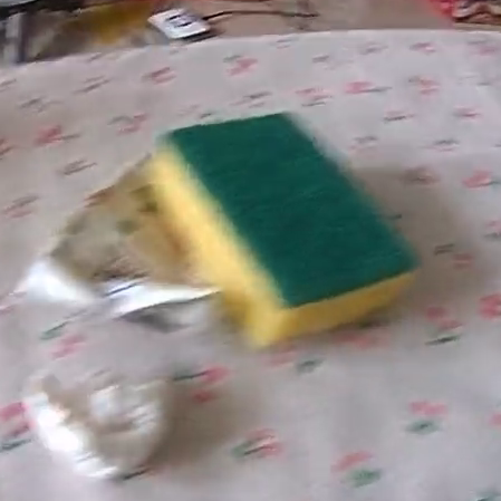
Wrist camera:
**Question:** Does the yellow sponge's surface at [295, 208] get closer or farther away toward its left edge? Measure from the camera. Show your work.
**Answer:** Normal (right, down, forward): [0.22, -0.67, -0.71]
Result: Closer.

